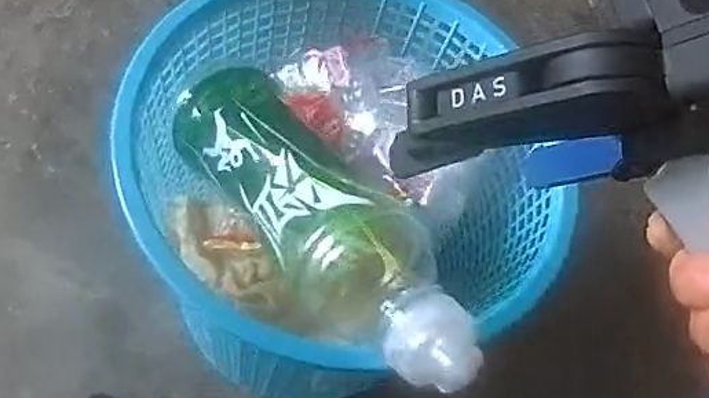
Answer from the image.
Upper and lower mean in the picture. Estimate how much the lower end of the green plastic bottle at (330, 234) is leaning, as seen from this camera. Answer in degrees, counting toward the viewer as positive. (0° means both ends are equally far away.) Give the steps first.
Ends: lower (464, 387); upper (200, 79)
Axis, upper to lower (right, down, forward): x=0.58, y=0.64, z=-0.51
Result: 32
